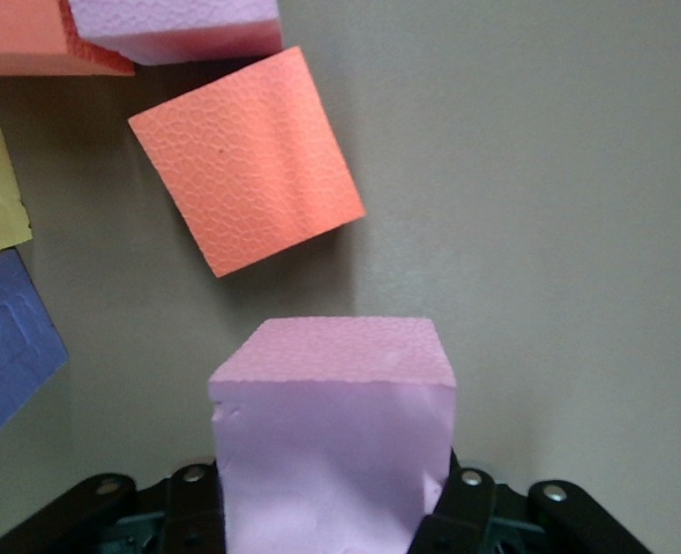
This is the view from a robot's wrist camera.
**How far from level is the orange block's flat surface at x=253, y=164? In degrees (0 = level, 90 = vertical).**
1 degree.

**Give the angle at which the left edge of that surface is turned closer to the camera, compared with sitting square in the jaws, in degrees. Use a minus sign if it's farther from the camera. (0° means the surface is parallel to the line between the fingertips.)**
8

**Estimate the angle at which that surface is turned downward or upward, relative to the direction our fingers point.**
14 degrees down.

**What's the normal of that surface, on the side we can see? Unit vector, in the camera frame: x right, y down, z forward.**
(0.08, 0.30, -0.95)

